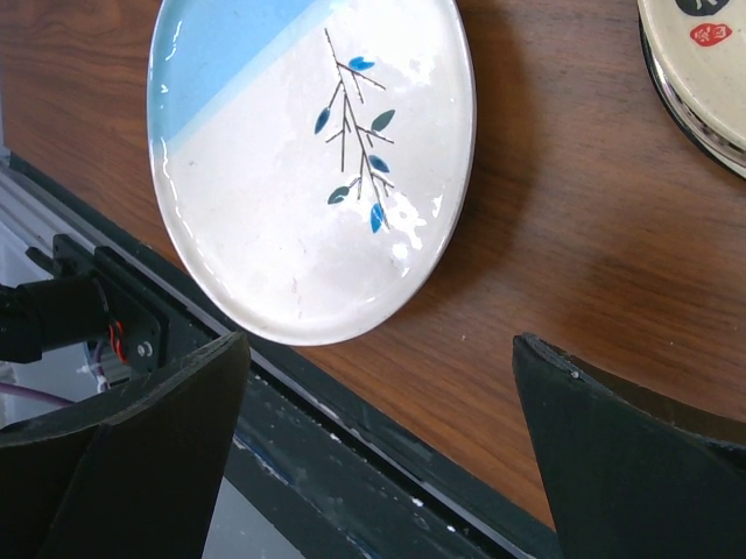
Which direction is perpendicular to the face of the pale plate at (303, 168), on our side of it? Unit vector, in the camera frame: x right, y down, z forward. x=-0.56, y=0.18, z=-0.81
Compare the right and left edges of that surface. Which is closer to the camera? Right.
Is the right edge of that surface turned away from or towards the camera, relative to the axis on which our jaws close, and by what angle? 33° towards.
